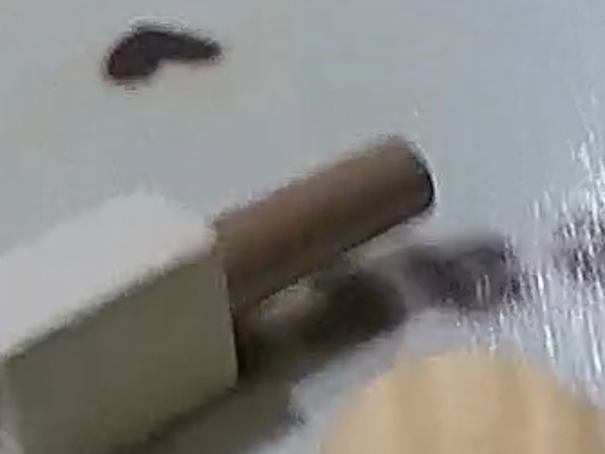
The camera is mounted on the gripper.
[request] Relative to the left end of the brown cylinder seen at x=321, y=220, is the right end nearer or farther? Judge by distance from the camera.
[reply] farther
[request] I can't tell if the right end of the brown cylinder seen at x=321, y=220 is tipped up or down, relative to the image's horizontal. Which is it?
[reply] up
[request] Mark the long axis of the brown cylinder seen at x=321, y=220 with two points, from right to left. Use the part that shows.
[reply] x=425, y=165 and x=217, y=276
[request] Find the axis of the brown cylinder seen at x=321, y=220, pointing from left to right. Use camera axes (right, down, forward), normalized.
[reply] (0.77, -0.41, 0.49)
